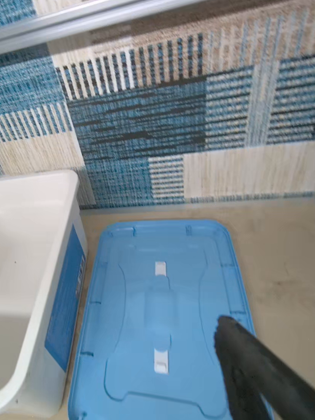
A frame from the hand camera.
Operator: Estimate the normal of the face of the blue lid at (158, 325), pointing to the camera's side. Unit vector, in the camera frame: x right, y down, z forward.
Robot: (-0.08, -0.69, -0.72)
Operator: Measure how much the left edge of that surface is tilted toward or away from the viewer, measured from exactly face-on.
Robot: away by 4 degrees
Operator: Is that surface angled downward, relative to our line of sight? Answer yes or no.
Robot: no
